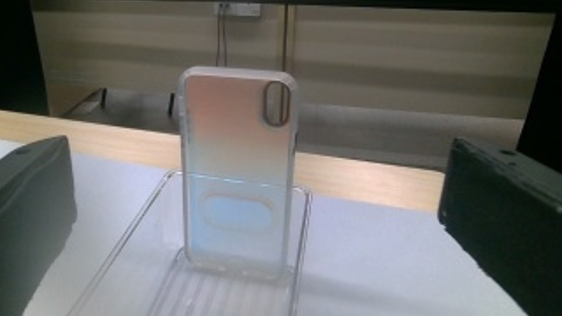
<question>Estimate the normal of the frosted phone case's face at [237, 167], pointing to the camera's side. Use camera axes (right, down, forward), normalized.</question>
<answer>(-0.09, 0.45, -0.89)</answer>
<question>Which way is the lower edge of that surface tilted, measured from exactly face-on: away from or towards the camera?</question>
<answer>away</answer>
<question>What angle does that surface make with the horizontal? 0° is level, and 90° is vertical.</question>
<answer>82 degrees</answer>
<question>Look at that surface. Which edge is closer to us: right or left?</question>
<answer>right</answer>
